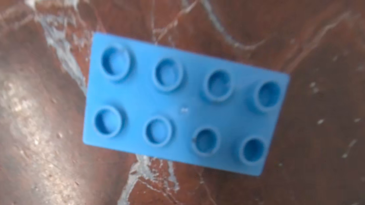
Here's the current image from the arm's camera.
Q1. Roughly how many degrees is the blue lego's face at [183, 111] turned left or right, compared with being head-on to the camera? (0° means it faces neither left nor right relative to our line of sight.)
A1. Right by 13°.

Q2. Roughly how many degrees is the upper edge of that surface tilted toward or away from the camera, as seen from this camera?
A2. Away by 5°.

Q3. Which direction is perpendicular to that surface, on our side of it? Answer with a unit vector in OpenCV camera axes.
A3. (0.22, -0.11, -0.97)

